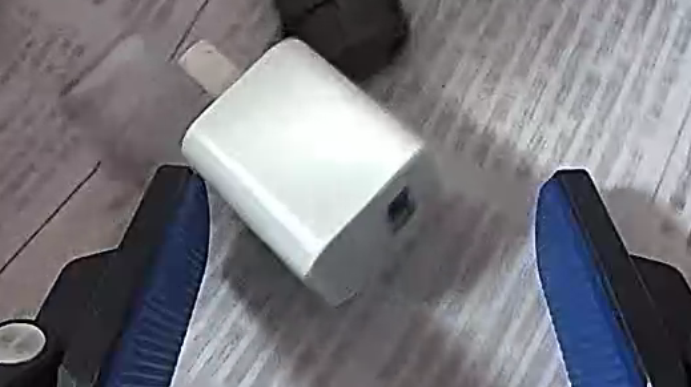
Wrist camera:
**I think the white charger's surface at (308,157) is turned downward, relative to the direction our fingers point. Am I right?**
No

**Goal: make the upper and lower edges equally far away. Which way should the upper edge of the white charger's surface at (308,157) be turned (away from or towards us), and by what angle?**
Turn it 16° towards us

